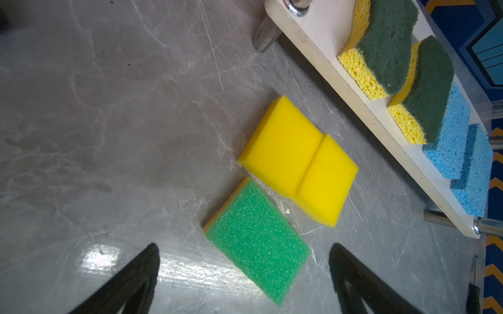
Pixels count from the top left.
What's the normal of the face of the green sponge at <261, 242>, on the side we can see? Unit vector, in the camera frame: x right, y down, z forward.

x=0.44, y=-0.03, z=-0.90

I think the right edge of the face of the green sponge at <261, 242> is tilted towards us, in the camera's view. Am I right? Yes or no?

no

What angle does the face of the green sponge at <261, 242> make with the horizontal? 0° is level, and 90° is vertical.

0°

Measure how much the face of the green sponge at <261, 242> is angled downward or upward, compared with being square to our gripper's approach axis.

29° up

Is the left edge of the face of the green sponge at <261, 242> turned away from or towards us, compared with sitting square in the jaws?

towards

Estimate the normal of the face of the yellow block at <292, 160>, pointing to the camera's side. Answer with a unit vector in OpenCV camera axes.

x=0.39, y=-0.03, z=-0.92

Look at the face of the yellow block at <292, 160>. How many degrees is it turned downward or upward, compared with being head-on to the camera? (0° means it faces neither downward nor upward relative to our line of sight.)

1° up

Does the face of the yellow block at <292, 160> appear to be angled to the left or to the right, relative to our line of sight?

right

